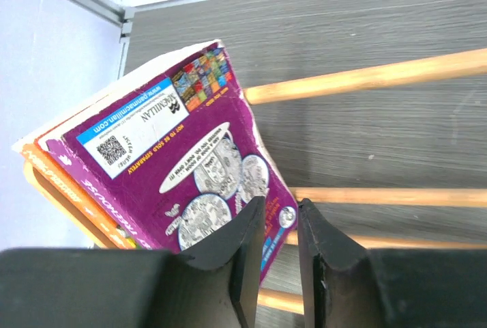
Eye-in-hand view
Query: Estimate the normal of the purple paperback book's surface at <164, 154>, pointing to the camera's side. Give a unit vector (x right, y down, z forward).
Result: [0.73, 0.02, -0.69]
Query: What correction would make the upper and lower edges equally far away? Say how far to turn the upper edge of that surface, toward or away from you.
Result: 0°
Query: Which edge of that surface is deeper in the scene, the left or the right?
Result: the right edge
